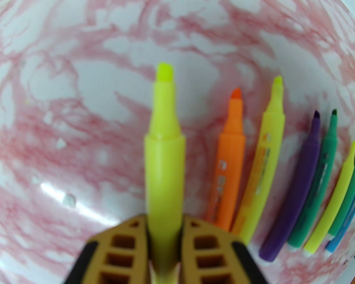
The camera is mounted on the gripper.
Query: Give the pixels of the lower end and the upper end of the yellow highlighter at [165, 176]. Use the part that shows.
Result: [165, 283] and [165, 63]
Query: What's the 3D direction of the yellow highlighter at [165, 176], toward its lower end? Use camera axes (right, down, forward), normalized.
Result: x=-0.01, y=0.99, z=0.12
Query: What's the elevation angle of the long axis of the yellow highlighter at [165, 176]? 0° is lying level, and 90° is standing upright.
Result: 4 degrees.
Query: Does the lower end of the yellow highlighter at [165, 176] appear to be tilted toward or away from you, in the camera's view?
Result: Away from me.
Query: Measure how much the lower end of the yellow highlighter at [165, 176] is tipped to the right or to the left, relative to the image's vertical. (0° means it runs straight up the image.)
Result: 0 degrees.
